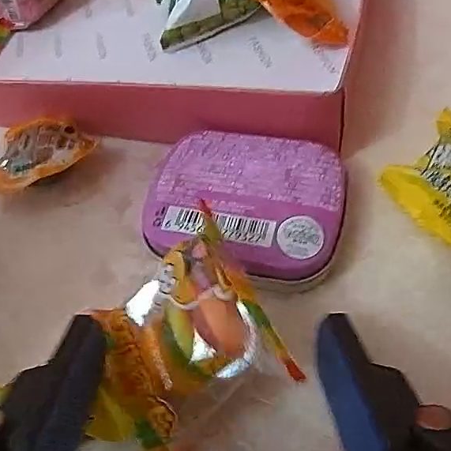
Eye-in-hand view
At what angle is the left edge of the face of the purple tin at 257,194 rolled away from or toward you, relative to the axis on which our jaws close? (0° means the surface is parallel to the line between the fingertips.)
away by 9 degrees
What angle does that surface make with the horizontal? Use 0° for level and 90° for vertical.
1 degree
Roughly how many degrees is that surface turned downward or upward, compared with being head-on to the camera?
up by 37 degrees
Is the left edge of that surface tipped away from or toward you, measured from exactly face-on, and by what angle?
away by 6 degrees
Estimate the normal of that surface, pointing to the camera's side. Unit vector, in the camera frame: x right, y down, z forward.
[-0.13, -0.55, -0.82]
